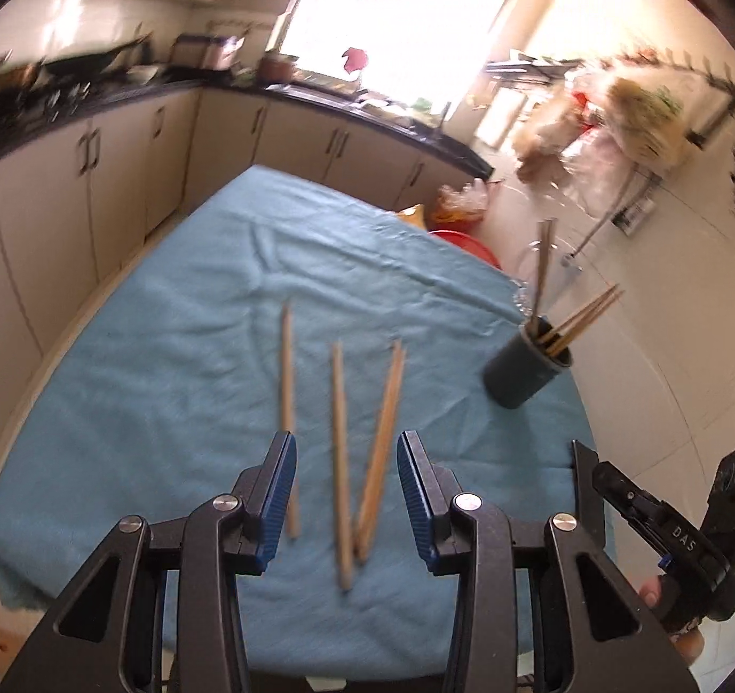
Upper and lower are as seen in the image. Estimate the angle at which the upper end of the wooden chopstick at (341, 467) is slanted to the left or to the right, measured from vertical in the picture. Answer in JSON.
{"direction": "left", "degrees": 2}
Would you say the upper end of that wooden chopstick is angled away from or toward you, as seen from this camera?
away
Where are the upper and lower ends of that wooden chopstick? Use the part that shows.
(336, 343) and (346, 590)
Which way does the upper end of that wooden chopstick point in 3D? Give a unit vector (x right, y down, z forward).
[-0.08, -0.74, 0.67]
